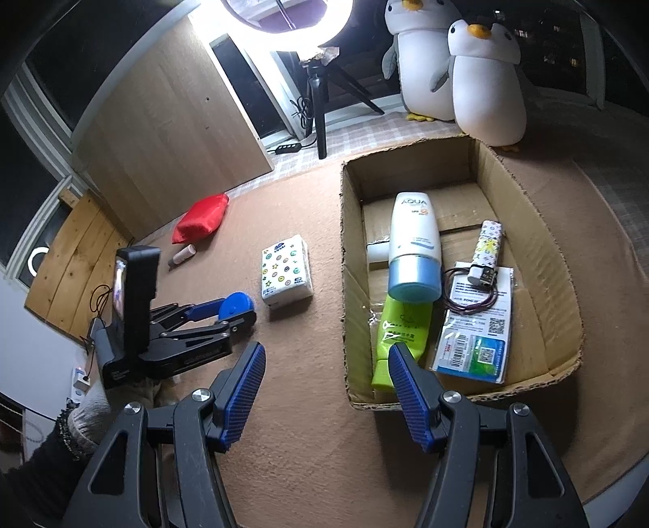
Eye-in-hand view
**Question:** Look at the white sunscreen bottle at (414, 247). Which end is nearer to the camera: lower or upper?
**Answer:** lower

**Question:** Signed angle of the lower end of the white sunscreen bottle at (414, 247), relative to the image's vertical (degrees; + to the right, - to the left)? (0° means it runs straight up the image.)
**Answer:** 3

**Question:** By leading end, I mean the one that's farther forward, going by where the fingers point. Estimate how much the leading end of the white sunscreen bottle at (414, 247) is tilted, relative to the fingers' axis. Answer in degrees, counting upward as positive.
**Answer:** 38

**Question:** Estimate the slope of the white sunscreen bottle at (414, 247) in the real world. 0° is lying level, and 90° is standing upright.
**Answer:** 8 degrees

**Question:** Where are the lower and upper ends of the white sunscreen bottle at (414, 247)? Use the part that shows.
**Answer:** (416, 303) and (410, 192)

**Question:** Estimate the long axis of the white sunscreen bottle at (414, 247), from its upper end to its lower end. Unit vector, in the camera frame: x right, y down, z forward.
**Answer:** [-0.20, 0.74, -0.64]

